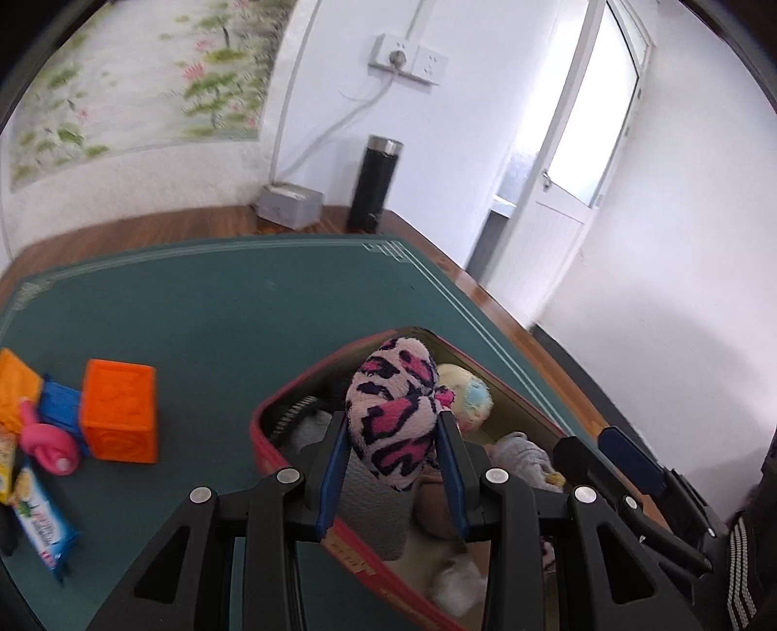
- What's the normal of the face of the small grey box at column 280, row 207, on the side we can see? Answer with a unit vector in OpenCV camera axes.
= x=-0.36, y=0.42, z=-0.83
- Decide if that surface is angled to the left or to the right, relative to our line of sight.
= To the left
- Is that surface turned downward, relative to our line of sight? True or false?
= True
